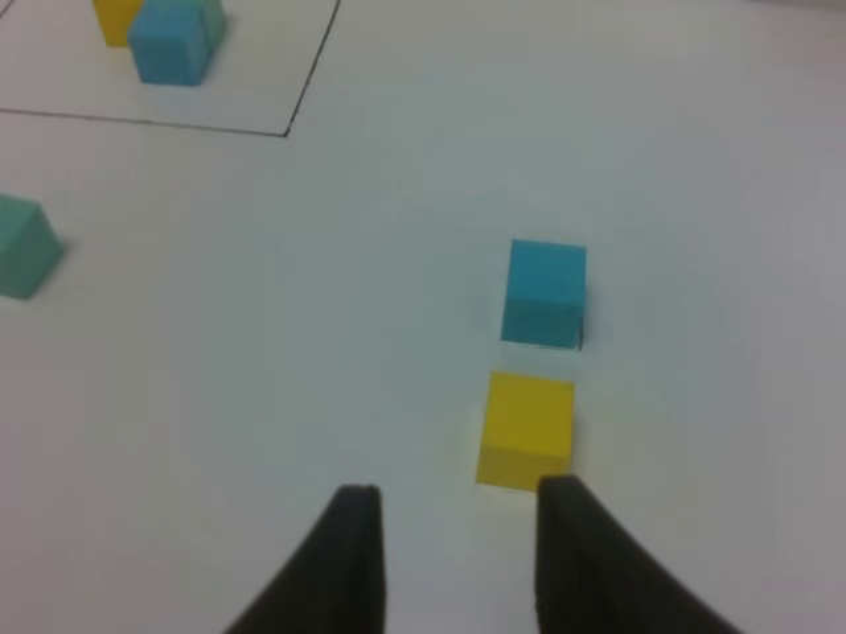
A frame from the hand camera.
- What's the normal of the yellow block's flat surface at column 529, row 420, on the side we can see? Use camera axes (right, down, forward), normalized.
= (0.00, -0.60, -0.80)
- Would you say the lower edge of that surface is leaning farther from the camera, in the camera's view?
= Nope
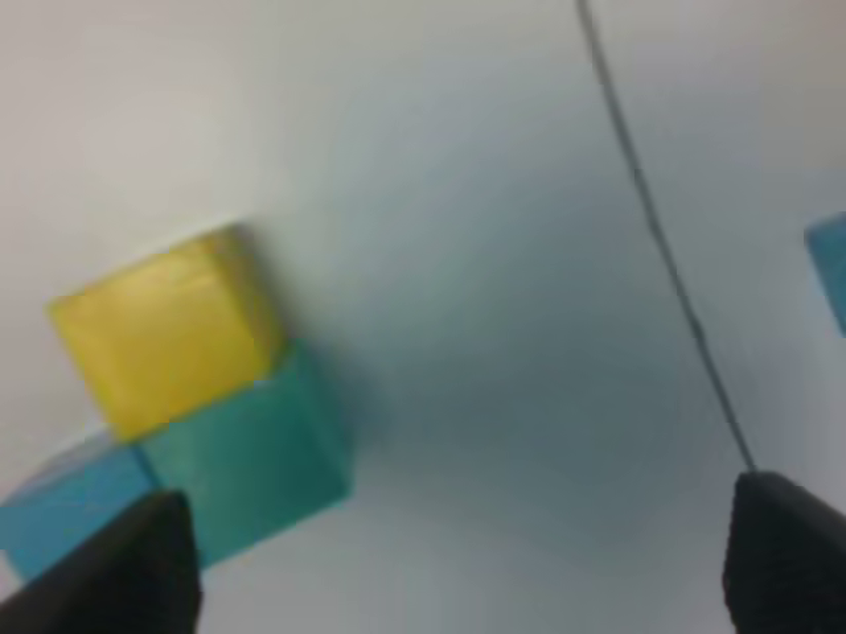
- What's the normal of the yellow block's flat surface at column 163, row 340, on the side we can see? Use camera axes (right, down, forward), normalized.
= (0.09, 0.16, -0.98)
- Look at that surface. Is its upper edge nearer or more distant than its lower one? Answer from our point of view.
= Nearer
